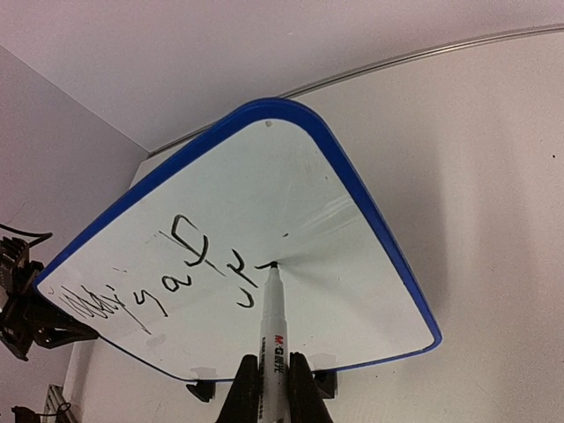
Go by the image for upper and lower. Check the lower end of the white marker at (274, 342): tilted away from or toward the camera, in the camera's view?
toward the camera

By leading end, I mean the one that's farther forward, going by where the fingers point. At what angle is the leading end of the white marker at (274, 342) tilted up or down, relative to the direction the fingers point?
7 deg down

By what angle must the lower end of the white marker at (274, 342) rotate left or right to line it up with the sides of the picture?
0 deg

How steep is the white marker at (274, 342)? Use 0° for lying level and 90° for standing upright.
29 deg

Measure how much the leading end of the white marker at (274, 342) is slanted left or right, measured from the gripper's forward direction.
0 deg

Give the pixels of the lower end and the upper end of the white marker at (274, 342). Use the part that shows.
(274, 422) and (274, 263)

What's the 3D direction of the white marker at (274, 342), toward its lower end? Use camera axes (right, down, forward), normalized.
x=0.03, y=0.33, z=-0.94

